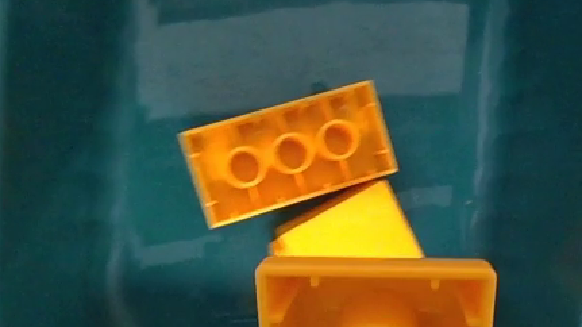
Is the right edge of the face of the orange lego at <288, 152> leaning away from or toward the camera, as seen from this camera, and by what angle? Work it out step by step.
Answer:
Normal (right, down, forward): (0.02, -0.01, -1.00)
Result: Away from the camera by 1 degree
